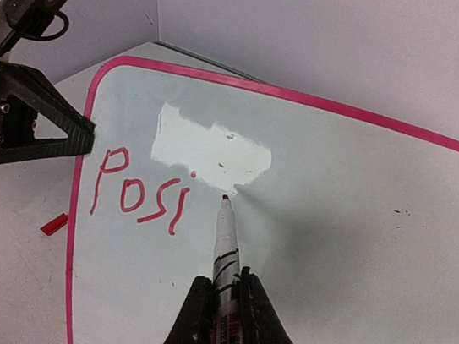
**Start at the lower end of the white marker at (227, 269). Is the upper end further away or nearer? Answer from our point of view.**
further away

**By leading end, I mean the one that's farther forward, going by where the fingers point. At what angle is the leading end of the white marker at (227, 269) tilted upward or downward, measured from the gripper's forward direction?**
6° down

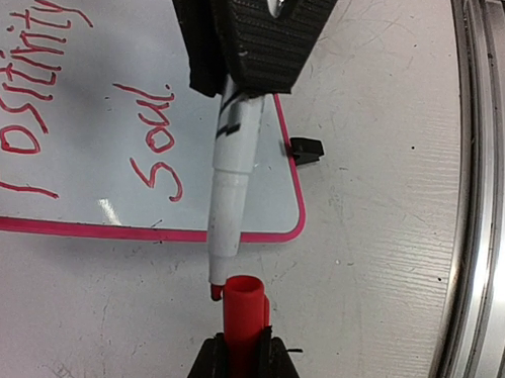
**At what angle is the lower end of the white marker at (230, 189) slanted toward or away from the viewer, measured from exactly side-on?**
16° away

